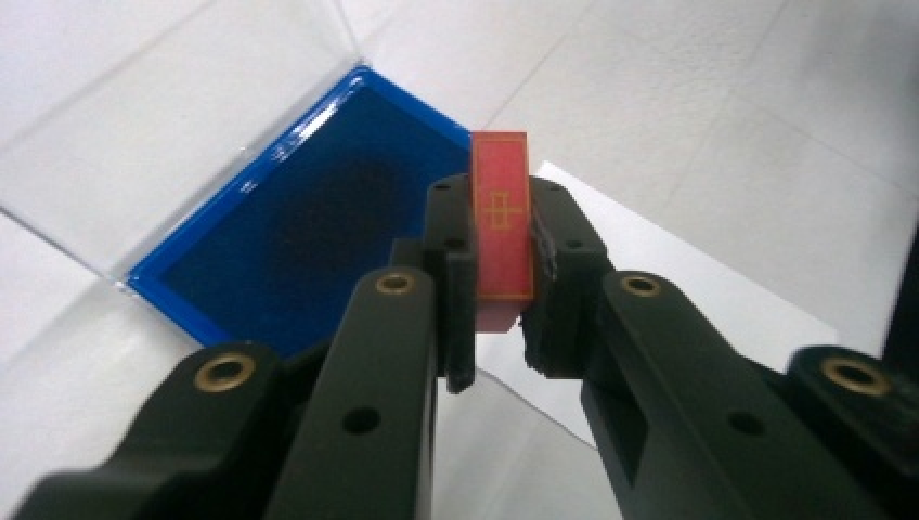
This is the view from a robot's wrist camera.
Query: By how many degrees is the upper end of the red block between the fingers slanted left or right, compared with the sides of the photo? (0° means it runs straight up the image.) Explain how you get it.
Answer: Ends: upper (498, 132); lower (506, 330)
Result: 2° left
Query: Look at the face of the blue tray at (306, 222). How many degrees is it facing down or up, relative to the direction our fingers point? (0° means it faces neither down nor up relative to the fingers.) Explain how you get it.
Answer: Normal (right, down, forward): [0.10, -0.39, -0.91]
Fingers: [0.00, -0.30, 0.95]
Result: 41° up
